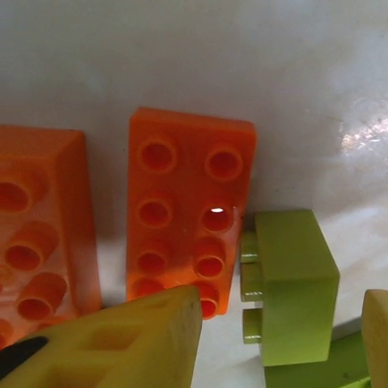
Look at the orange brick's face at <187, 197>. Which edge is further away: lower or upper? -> Lower
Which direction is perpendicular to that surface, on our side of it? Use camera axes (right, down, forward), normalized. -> (-0.09, 0.46, -0.88)
